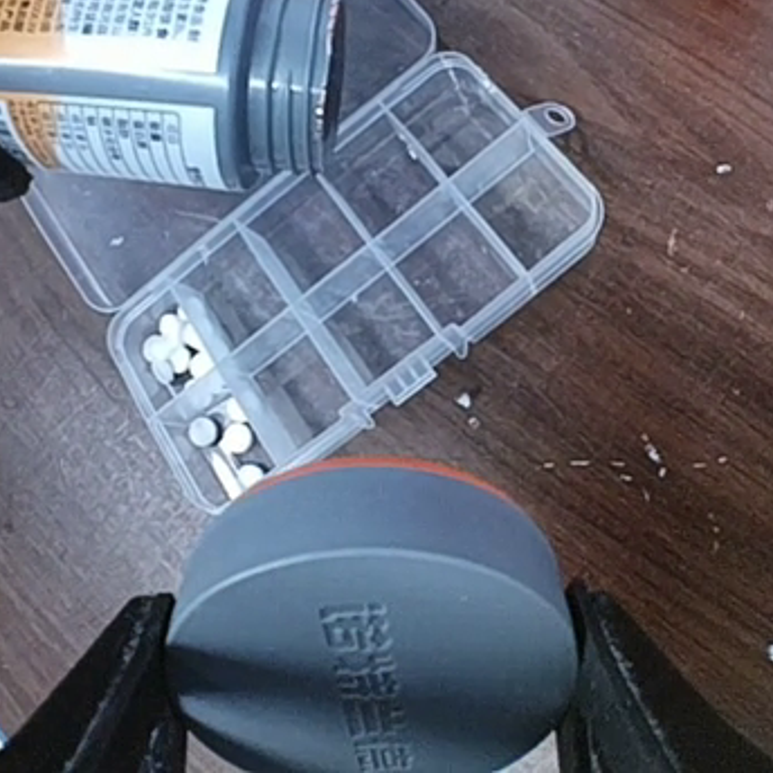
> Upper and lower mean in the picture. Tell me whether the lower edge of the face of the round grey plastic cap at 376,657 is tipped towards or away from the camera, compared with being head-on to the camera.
Away
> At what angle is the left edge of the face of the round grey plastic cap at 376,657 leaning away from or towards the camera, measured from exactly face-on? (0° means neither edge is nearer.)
1 degree towards
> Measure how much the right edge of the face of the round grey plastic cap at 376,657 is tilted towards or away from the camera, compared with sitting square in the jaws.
0 degrees
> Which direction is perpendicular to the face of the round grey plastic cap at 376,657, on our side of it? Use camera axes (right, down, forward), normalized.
[0.03, 0.44, -0.90]
